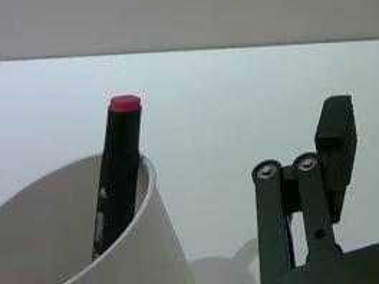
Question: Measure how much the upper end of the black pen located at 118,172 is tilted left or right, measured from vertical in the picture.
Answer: Right by 7 degrees.

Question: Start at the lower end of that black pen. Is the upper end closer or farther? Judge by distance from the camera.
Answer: Closer.

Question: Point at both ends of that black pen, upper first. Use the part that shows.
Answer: 127,95 and 108,256

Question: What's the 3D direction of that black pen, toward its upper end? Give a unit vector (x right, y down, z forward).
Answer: (0.04, -0.92, -0.40)

